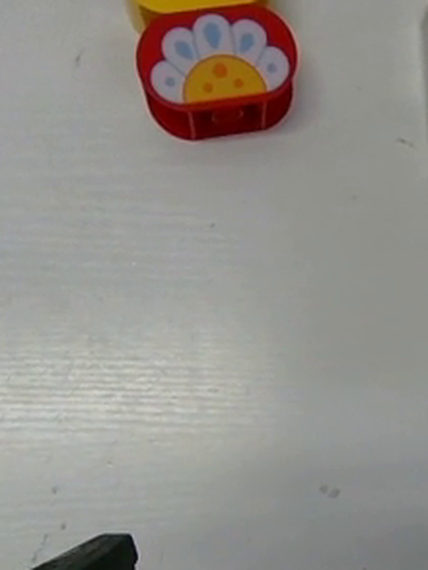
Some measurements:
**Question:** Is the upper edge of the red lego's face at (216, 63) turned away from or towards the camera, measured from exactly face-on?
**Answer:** away from the camera

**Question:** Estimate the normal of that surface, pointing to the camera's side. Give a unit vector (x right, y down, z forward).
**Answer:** [-0.03, -0.18, -0.98]

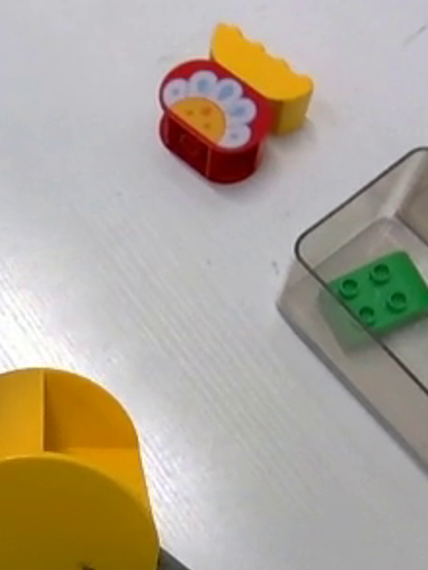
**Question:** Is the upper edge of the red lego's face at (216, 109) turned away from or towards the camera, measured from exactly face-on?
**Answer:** away from the camera

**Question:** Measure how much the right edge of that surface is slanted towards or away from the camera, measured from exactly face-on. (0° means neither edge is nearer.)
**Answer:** 3° away from the camera

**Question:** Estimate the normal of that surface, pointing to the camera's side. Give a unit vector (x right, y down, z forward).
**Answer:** [0.05, -0.39, -0.92]

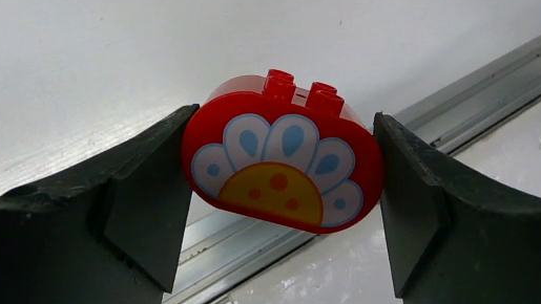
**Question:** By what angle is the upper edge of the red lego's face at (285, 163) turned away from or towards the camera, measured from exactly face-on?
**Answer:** 28° towards the camera

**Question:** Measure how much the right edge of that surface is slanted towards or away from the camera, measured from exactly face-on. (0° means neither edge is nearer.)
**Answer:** 4° towards the camera

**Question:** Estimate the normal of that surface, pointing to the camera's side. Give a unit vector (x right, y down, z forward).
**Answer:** [-0.09, 0.45, -0.89]

